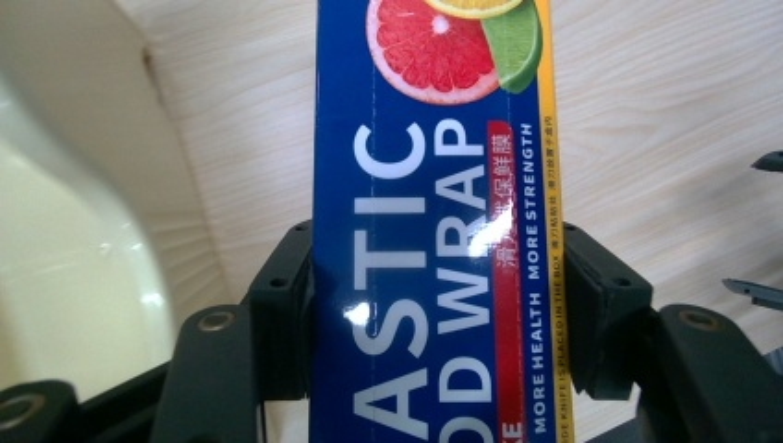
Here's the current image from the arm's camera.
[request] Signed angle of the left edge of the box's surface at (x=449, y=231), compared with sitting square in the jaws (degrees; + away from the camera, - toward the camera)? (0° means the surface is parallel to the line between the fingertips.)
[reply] -1
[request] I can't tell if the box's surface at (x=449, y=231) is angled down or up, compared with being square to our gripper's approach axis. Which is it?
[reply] up
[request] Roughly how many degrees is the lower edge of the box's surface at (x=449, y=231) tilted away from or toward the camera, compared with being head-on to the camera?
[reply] 6° toward
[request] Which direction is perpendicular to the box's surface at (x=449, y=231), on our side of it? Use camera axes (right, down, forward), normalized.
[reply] x=0.02, y=-0.13, z=-0.99
